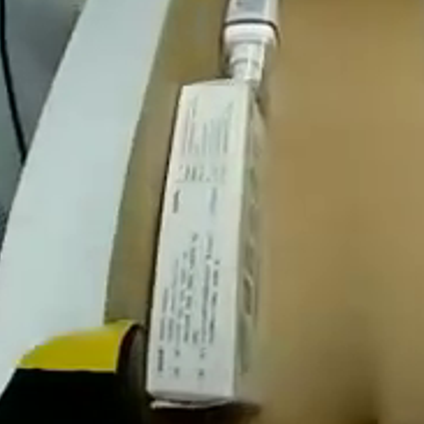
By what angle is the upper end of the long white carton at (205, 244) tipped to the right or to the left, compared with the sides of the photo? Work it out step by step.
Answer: Ends: upper (217, 79); lower (202, 408)
Result: 3° right
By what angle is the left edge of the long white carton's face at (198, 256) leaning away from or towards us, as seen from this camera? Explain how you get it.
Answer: Normal (right, down, forward): x=-0.20, y=-0.40, z=-0.89
Result: 14° away
